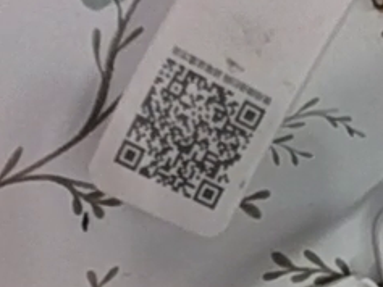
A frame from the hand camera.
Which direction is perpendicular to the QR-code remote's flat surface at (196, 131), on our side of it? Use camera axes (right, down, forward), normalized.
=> [0.04, 0.05, -1.00]
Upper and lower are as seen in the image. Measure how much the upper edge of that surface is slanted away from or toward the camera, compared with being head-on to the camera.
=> 2° toward
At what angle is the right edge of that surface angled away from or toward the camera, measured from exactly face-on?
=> 3° away
